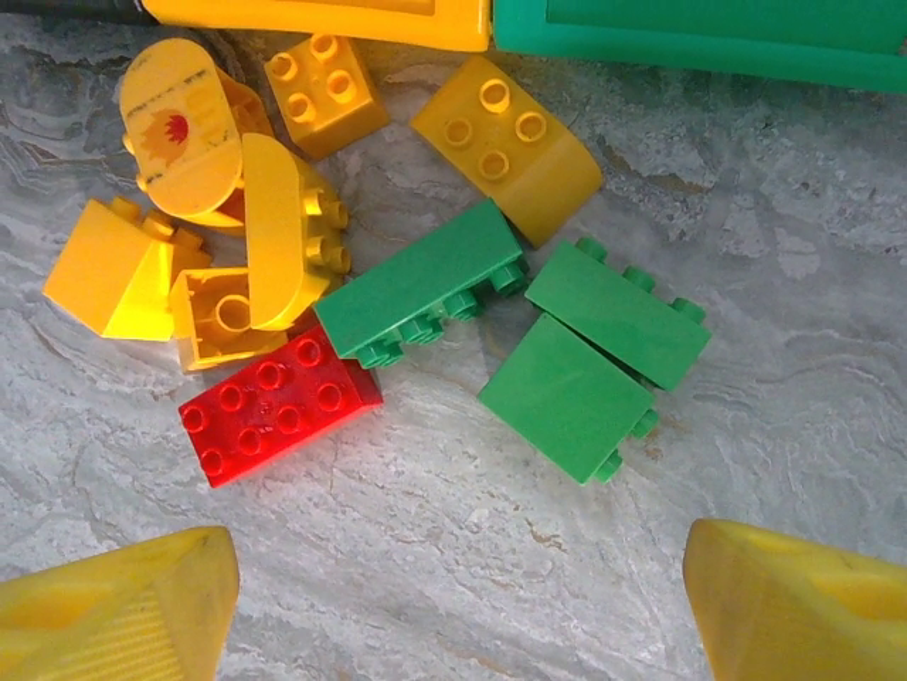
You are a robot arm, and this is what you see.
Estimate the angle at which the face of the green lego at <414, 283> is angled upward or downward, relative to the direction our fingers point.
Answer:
up by 29°
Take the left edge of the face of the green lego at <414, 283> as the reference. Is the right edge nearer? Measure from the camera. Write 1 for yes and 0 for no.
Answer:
1
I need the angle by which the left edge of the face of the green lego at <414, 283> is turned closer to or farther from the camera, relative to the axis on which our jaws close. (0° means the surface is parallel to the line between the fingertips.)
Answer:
farther by 12°
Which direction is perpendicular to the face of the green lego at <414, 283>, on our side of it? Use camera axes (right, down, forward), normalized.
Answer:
[-0.22, -0.06, -0.97]
